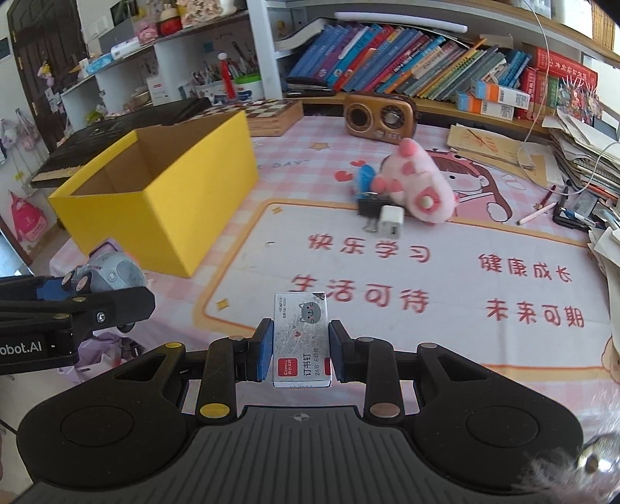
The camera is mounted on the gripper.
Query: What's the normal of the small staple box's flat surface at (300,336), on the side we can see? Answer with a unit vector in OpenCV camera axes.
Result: x=0.00, y=-0.65, z=-0.76
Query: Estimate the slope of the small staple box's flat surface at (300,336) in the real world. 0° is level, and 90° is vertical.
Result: 8 deg.
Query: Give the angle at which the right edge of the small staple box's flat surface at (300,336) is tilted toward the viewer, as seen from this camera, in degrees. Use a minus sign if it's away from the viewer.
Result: 2
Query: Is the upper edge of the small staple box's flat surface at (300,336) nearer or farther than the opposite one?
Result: Farther.
